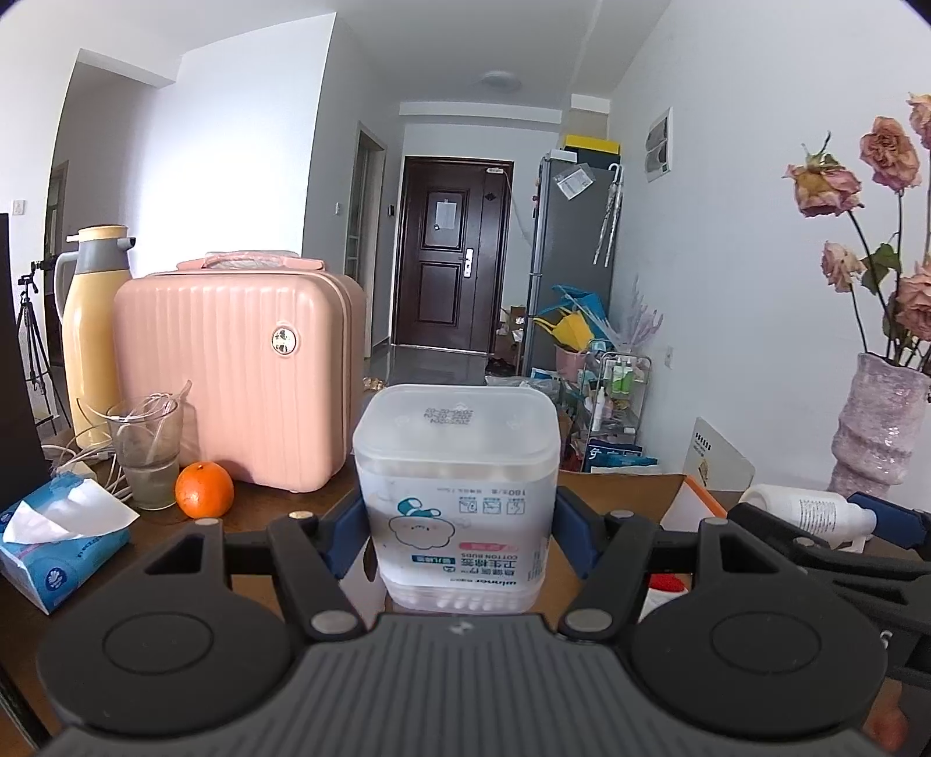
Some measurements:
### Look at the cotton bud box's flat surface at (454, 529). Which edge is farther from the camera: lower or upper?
Lower

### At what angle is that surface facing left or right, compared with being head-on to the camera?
10° left

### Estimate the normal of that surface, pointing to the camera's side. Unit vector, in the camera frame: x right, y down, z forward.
x=-0.11, y=0.37, z=-0.92

